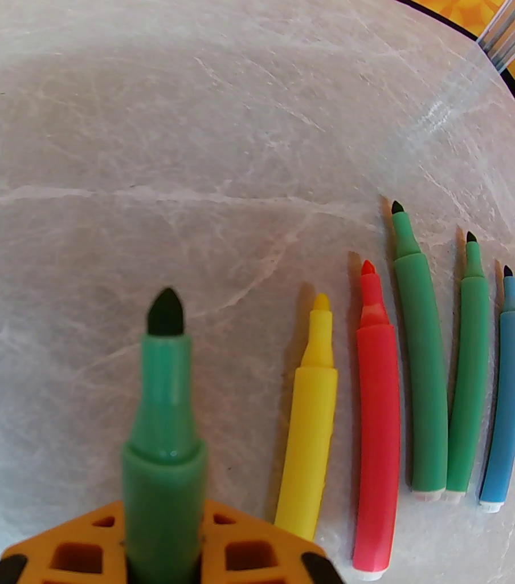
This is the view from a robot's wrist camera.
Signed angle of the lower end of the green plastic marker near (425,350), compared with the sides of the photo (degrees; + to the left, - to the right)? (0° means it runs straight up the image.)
-6
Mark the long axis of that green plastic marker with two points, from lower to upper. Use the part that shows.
(425,501) and (395,201)
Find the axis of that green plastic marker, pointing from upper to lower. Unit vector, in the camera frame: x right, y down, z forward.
[0.11, 0.96, -0.24]
